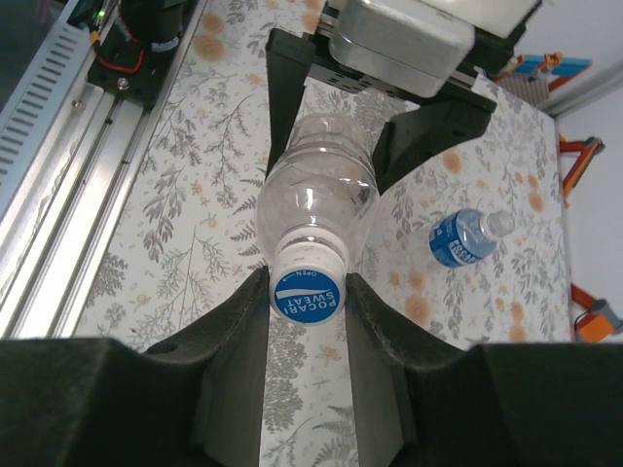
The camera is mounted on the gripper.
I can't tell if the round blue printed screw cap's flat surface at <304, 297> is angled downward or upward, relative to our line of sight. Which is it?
down

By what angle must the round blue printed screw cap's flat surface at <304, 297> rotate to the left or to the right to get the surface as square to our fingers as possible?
turn it right by 3 degrees

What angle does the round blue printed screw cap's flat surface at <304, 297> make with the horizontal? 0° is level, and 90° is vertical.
49 degrees

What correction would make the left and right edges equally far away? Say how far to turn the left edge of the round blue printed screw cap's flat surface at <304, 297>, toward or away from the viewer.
turn it toward the viewer by 5 degrees

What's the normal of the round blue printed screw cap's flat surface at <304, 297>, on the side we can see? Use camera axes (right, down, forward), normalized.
(-0.06, 0.40, -0.92)

